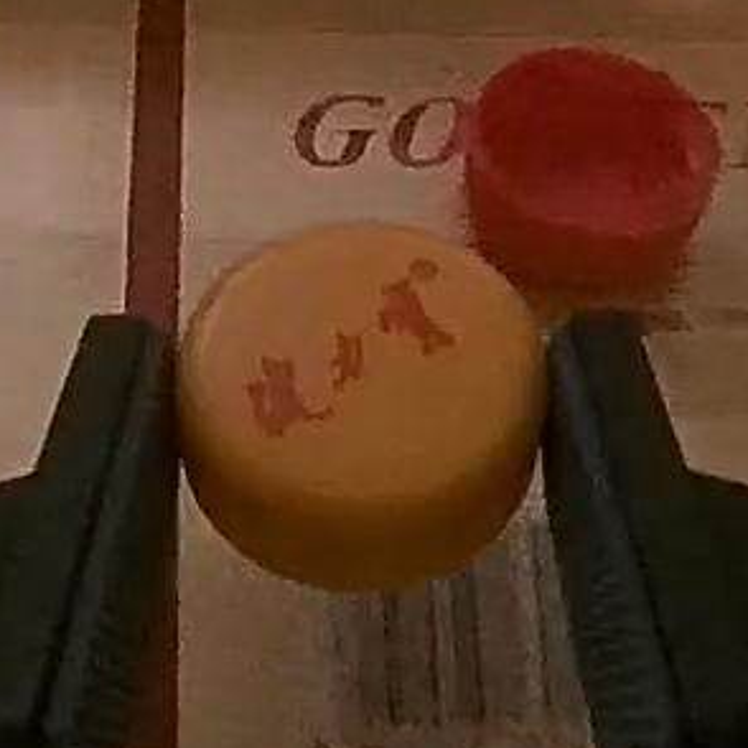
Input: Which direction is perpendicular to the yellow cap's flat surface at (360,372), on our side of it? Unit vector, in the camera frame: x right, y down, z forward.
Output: x=-0.01, y=-0.49, z=-0.87
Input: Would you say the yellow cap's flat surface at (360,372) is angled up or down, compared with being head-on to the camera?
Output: up
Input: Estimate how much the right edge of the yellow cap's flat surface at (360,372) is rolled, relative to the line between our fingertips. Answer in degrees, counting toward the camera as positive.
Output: 2
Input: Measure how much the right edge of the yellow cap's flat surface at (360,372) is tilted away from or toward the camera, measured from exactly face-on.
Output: 1° toward
